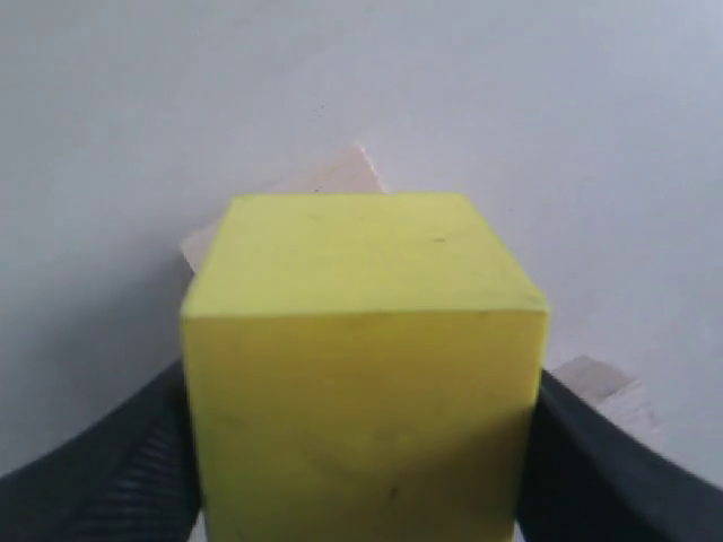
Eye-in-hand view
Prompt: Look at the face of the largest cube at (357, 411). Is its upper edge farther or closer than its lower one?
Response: closer

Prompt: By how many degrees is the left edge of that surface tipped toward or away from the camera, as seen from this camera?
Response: toward the camera by 6 degrees

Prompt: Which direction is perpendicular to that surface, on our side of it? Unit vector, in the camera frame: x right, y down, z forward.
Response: [0.08, 0.43, -0.90]

